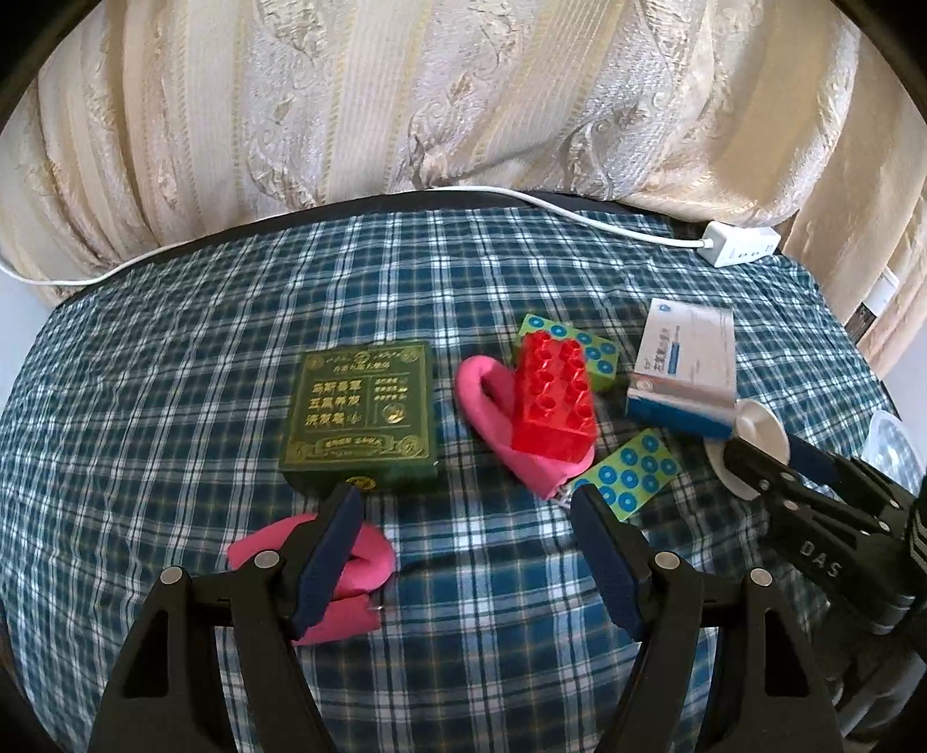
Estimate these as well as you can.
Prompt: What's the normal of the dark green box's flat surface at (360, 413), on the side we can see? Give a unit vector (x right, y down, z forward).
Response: x=0.03, y=-0.62, z=-0.79

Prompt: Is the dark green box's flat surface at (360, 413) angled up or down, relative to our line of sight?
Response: Up

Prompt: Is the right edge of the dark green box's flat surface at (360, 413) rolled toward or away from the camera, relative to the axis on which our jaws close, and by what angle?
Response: 1° away from the camera

